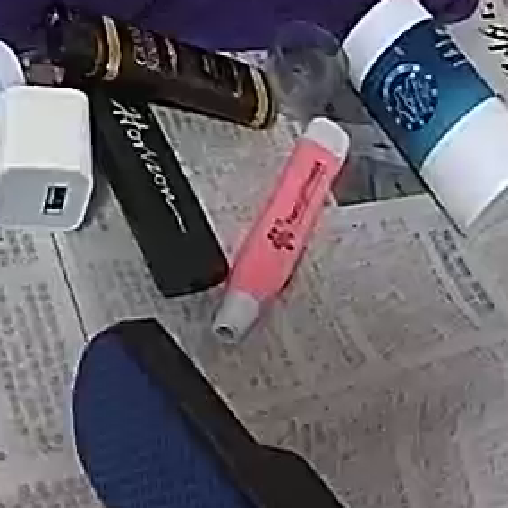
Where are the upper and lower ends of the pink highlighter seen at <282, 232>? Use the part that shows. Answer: <334, 122> and <225, 339>
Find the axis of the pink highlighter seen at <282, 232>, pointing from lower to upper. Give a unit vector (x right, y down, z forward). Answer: (0.36, -0.66, 0.66)
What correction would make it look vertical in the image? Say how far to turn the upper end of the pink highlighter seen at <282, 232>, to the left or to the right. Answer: Turn it left by 27 deg
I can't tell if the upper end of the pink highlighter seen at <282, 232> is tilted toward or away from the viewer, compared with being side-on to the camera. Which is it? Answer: Away
